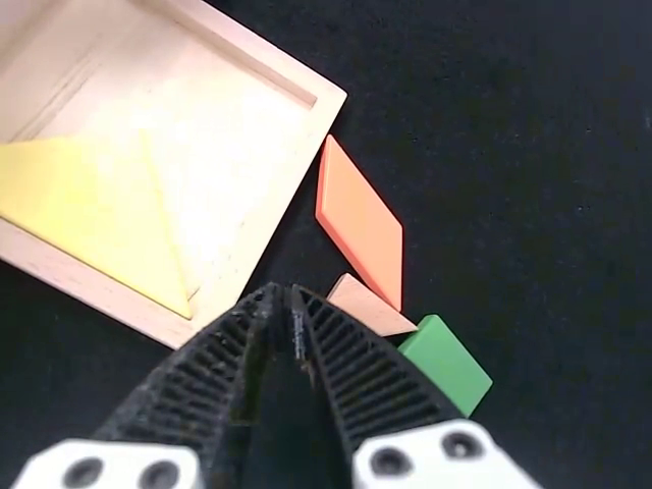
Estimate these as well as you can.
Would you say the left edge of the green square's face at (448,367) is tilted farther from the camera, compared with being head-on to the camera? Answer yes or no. No
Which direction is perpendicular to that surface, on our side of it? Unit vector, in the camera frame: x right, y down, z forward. x=0.33, y=-0.25, z=-0.91
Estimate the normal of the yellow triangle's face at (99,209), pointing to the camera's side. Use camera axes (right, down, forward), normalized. x=0.33, y=-0.27, z=-0.90
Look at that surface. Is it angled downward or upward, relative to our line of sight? Up
